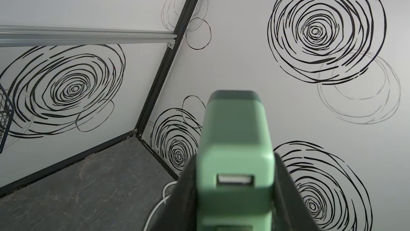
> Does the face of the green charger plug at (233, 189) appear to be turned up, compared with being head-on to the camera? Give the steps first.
Normal (right, down, forward): x=-0.14, y=0.45, z=-0.88
Result: nope
